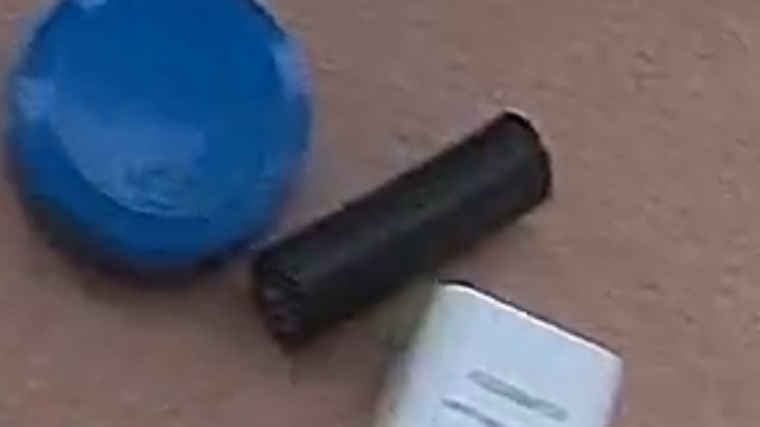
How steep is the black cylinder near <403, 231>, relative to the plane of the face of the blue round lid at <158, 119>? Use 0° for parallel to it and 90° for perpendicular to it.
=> 2°
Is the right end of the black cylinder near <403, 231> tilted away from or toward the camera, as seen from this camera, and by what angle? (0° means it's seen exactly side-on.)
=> 28° away
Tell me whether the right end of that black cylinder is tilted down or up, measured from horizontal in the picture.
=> Up
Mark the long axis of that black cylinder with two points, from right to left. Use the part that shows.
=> <544, 141> and <258, 316>
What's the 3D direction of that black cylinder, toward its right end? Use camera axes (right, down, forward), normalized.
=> (0.79, -0.41, 0.45)
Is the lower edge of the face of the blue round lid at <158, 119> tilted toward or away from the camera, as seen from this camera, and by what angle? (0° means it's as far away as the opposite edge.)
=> 25° toward
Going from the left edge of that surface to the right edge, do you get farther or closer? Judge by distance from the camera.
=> Farther
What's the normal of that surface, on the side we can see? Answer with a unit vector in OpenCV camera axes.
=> (0.34, -0.37, -0.87)
